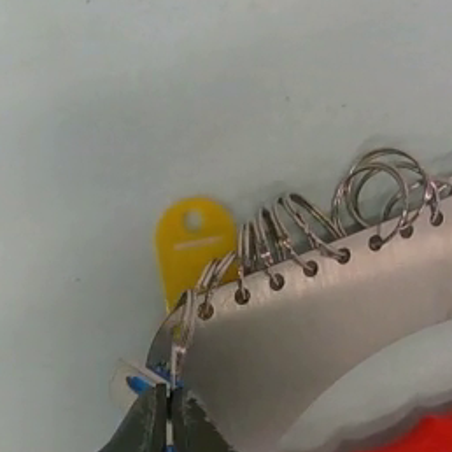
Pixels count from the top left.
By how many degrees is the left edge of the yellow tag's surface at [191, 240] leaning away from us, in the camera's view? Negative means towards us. -10
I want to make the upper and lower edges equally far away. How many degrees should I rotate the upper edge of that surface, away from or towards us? 0°.
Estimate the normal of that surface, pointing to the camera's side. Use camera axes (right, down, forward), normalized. x=0.21, y=-0.02, z=-0.98
